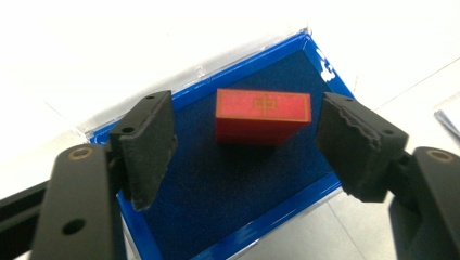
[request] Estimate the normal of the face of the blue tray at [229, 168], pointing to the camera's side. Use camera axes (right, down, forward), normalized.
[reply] [0.03, -0.27, -0.96]
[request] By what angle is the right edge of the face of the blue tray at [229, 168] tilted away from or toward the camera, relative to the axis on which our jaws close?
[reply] 2 deg away
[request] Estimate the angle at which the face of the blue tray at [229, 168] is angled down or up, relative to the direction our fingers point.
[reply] 33 deg up
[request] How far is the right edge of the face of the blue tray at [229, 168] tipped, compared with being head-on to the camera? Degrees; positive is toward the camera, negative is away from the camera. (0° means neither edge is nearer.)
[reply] -2
